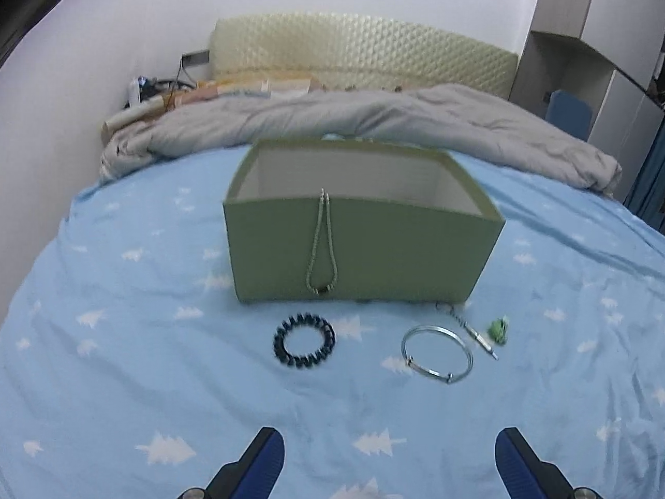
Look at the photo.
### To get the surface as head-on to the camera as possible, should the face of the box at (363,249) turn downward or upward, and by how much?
Turn it up by 34 degrees

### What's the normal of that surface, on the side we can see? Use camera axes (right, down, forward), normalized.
[0.04, 0.55, -0.83]

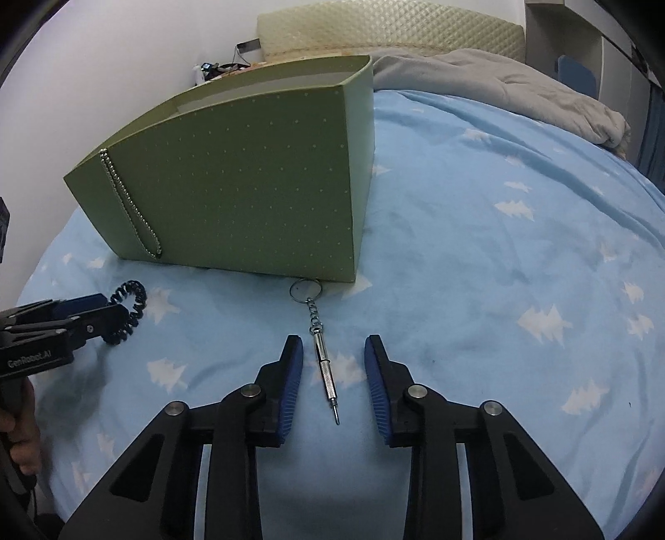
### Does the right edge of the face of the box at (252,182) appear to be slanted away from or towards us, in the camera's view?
Towards

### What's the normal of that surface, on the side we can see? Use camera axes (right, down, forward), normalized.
[-0.22, 0.75, -0.62]

